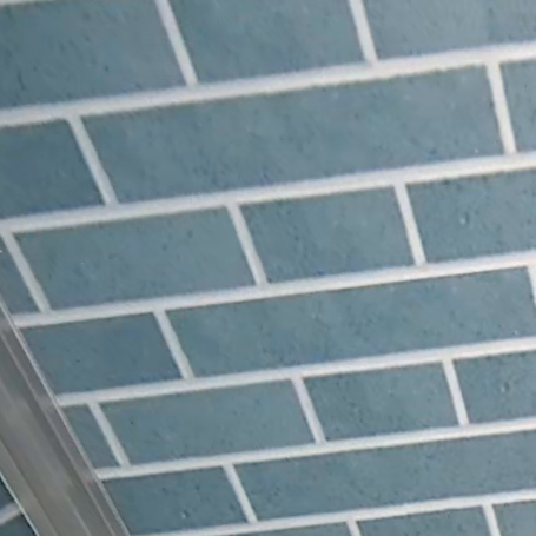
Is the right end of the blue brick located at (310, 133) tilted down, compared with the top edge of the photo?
nope
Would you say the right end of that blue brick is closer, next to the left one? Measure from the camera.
yep
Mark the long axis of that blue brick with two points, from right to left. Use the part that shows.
(493, 107) and (103, 164)
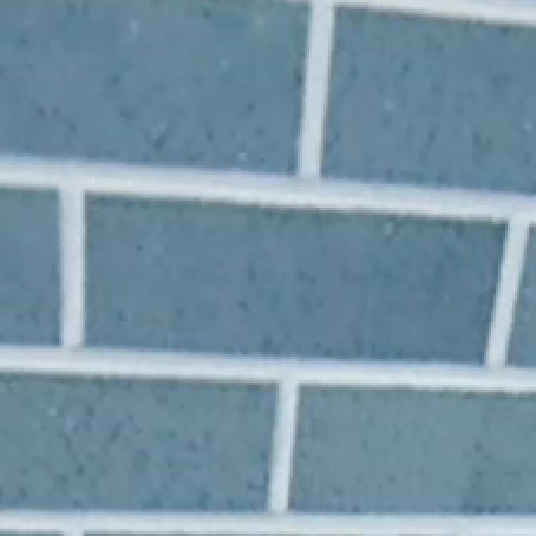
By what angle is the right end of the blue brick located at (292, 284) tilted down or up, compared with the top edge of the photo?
down by 5 degrees
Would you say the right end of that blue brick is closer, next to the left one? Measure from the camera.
nope
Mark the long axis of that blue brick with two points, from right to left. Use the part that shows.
(496, 300) and (83, 268)
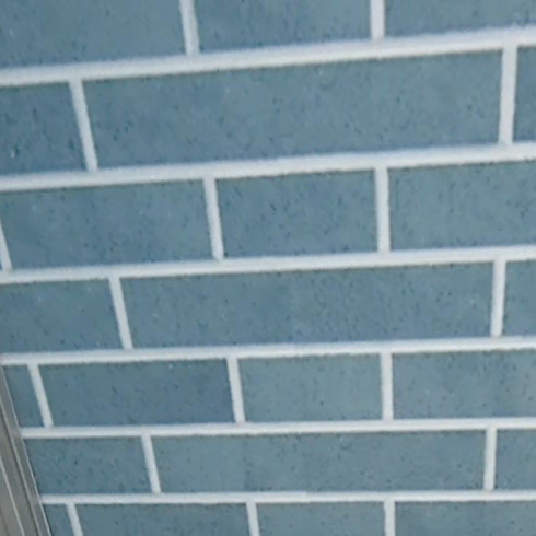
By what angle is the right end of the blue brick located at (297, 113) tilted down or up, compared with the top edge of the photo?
up by 5 degrees
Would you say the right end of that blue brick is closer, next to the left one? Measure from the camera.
yep
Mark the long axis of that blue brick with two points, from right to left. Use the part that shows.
(499, 93) and (92, 132)
